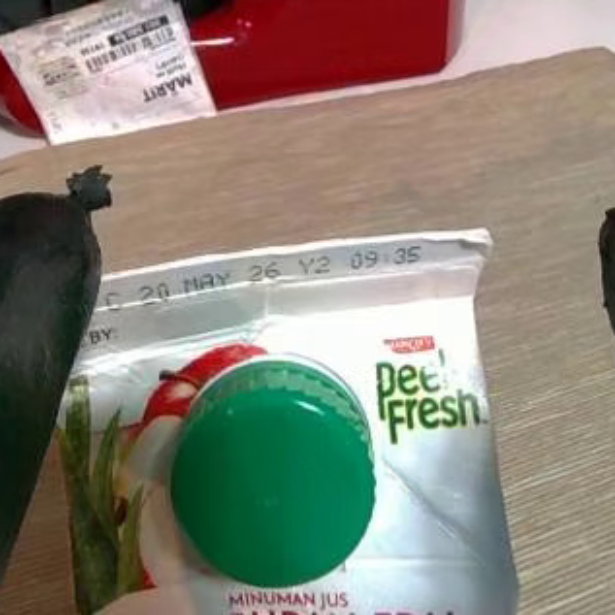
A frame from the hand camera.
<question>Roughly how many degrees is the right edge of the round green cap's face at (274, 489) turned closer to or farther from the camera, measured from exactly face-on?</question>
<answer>Farther from the camera by 1 degree</answer>
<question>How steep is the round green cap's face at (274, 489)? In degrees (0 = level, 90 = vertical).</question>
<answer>47 degrees</answer>
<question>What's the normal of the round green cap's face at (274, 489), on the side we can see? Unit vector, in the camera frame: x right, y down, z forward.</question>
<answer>(0.06, 0.05, -1.00)</answer>
